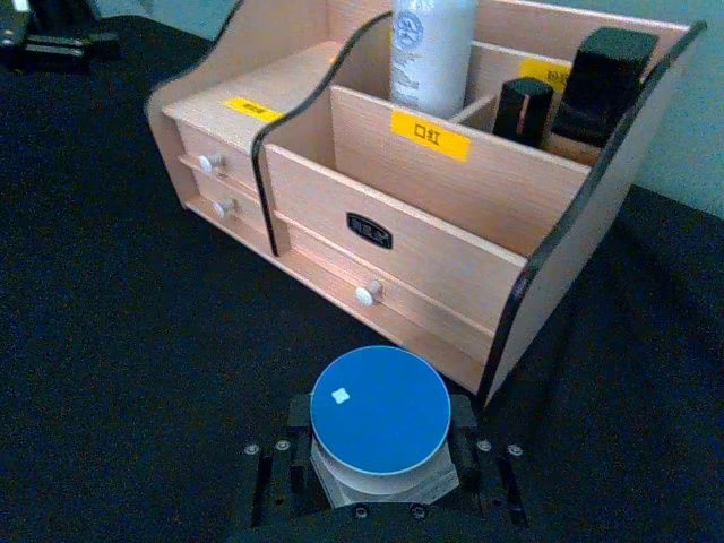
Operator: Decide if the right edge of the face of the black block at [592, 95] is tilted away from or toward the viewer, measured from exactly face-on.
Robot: Toward.
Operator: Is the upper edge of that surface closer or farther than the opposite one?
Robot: Closer.
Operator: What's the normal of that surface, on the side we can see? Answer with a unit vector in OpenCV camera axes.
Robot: [-0.60, 0.58, -0.55]
